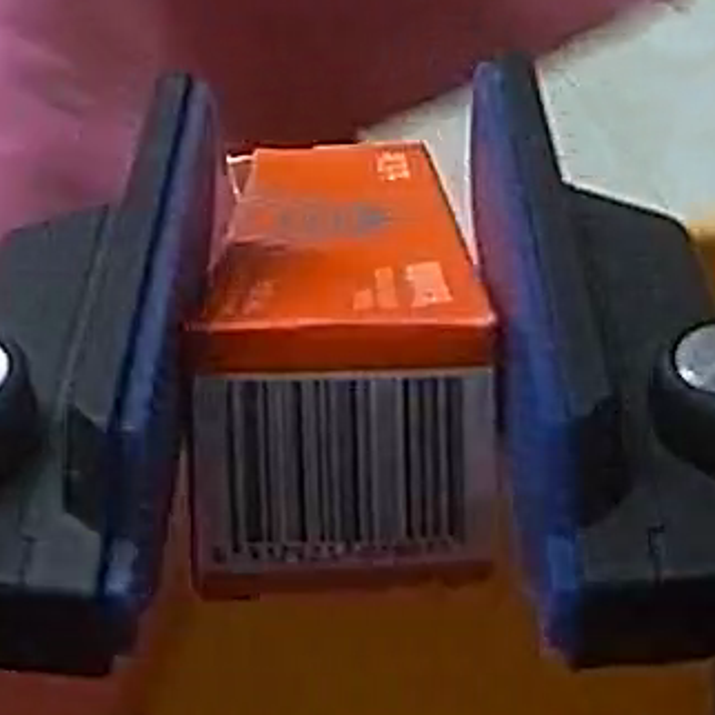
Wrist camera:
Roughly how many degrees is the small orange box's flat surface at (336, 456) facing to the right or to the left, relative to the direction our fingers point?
10° to the right.
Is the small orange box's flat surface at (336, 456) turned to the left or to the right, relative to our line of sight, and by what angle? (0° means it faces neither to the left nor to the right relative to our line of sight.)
9° to the right.
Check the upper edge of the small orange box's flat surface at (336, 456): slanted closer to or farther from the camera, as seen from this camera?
Closer to the camera.
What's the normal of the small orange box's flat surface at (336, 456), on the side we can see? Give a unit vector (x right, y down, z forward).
[0.17, 0.19, -0.97]
